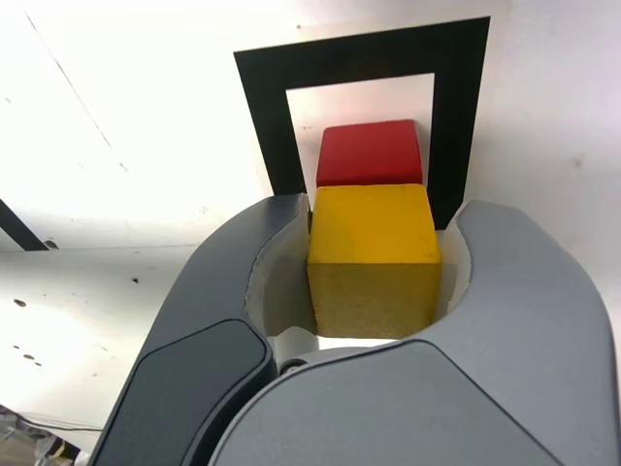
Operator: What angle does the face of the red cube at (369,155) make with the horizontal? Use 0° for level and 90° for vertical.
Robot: 90 degrees
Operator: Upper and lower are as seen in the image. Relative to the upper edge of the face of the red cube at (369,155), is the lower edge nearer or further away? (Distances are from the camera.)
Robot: nearer
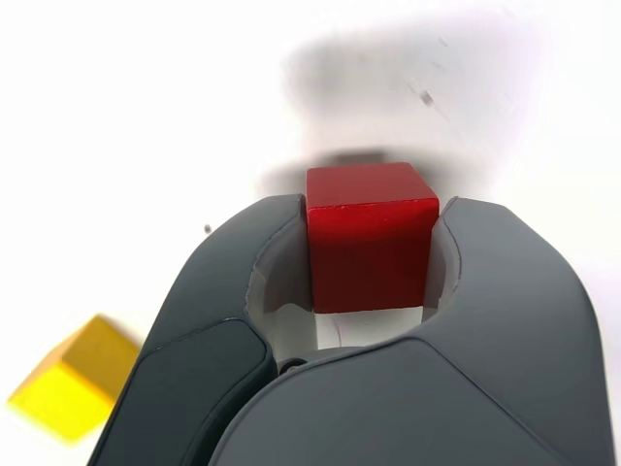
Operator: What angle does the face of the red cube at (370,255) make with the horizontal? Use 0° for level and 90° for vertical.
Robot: 3 degrees
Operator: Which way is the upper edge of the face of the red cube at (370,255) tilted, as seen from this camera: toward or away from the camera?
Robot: toward
